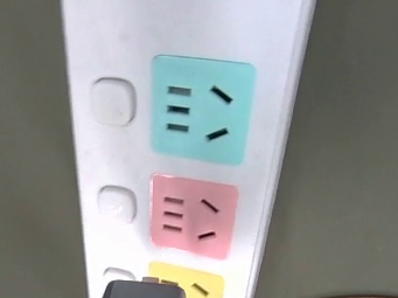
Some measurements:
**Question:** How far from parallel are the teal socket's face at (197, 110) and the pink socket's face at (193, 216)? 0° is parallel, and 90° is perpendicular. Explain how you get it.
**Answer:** Normal (right, down, forward): [-0.23, 0.38, -0.90]
Other normal: [-0.22, 0.37, -0.90]
Result: 1 degree

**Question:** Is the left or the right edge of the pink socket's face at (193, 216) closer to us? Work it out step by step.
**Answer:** Normal (right, down, forward): [-0.22, 0.37, -0.90]
Result: the right edge

